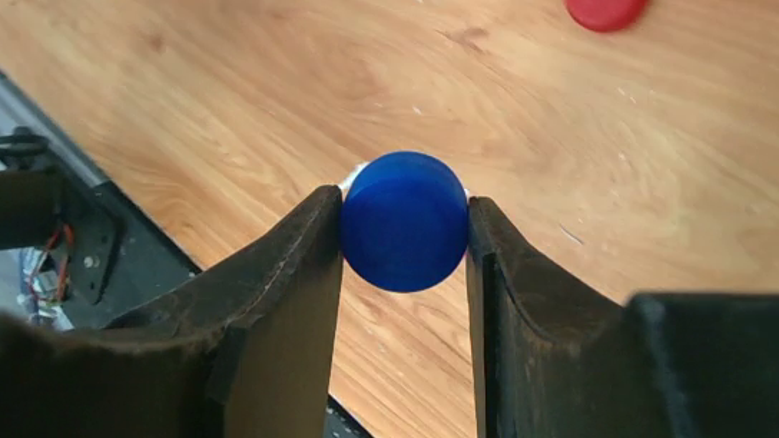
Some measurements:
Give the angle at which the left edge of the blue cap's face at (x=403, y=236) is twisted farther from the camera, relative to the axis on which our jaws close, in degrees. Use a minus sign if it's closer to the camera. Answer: 2
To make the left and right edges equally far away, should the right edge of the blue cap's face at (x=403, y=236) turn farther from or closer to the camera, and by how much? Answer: Turn it farther from the camera by 6 degrees.
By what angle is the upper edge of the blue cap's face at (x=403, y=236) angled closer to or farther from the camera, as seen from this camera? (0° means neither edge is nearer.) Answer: Closer by 21 degrees.
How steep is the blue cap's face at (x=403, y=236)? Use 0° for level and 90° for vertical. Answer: 35 degrees.
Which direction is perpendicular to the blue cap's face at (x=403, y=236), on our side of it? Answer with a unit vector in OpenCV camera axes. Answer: [-0.12, 0.32, -0.94]
